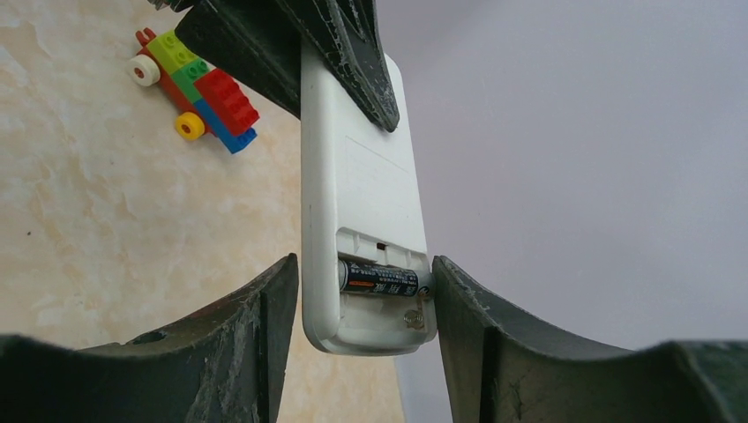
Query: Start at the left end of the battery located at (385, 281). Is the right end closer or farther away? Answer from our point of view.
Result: Farther away.
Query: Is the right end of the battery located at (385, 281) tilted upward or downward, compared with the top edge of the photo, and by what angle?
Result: Down by 6 degrees.
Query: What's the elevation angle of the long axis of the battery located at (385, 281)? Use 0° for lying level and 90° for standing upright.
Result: 14 degrees.
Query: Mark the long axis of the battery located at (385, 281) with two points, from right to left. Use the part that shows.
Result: (434, 285) and (336, 276)
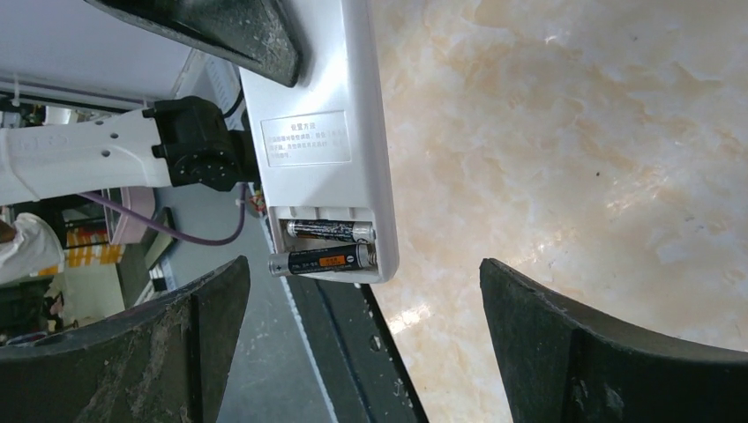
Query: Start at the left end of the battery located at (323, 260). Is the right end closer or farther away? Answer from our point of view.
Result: Closer.
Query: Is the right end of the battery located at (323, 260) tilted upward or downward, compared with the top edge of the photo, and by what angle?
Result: Up by 7 degrees.
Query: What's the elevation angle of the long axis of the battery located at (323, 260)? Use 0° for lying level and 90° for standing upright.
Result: 27 degrees.
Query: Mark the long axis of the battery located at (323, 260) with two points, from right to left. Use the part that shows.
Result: (376, 254) and (269, 266)
